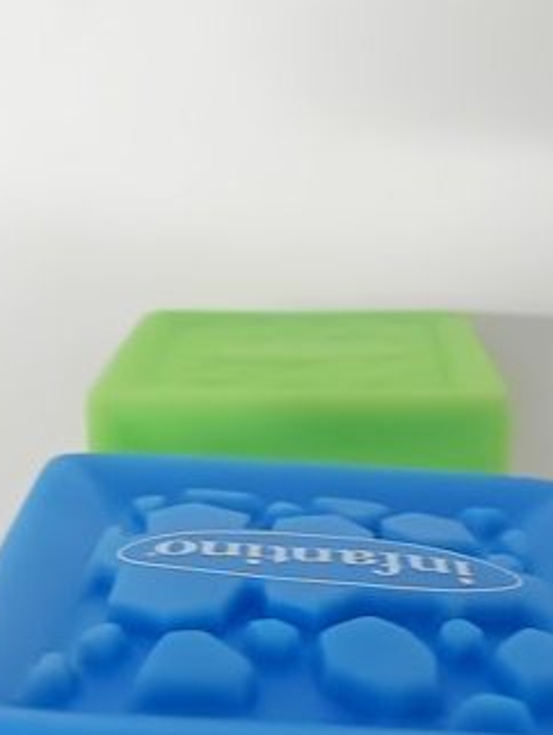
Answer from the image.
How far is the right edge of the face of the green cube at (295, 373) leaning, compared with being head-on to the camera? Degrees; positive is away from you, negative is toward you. -1
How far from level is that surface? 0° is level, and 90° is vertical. 88°
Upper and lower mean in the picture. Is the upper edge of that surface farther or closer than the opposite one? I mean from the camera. farther
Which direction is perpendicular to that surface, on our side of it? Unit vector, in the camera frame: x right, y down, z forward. (-0.01, -0.97, -0.25)
